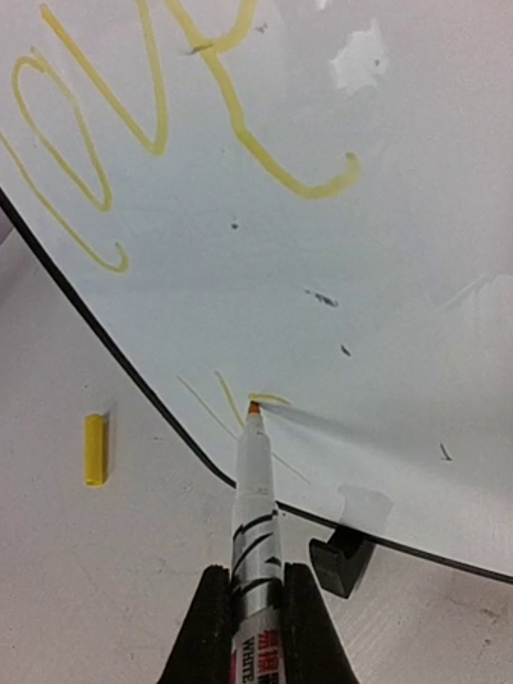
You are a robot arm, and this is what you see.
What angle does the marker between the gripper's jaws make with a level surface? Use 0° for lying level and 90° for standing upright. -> 26°
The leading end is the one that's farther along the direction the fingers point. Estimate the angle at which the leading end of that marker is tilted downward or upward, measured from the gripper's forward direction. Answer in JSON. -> {"direction": "none", "degrees": 0}
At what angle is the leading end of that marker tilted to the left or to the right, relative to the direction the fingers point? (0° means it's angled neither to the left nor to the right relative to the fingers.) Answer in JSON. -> {"direction": "left", "degrees": 1}
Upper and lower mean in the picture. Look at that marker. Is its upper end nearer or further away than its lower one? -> Further away
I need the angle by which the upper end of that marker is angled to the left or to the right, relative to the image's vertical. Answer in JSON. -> {"direction": "left", "degrees": 1}
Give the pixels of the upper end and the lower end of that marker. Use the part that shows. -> (254,402) and (258,683)
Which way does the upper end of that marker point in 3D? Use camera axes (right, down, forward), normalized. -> (-0.01, -0.49, 0.87)
